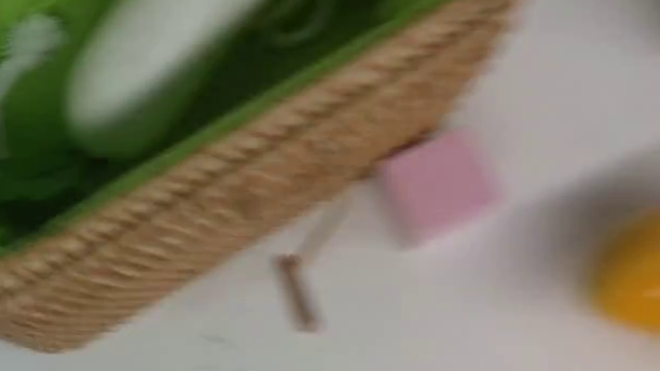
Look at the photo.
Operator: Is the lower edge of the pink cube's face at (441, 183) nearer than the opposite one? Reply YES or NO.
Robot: YES
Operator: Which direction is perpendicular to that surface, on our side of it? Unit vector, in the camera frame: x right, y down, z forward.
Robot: (0.06, -0.20, -0.98)
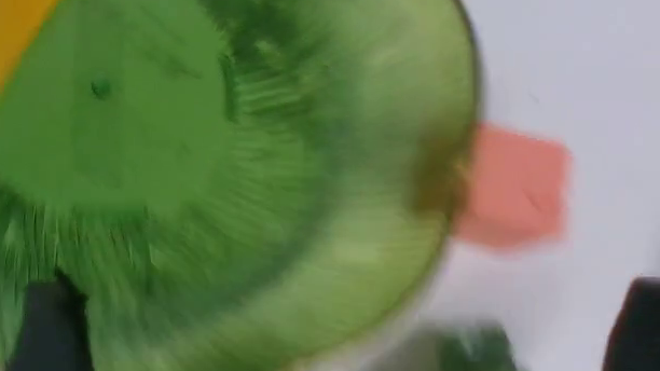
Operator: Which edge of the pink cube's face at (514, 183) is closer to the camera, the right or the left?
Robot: Left.
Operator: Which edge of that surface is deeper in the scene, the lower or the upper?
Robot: Upper.
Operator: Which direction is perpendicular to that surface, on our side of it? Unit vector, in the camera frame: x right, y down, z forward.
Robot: (0.46, -0.19, -0.87)
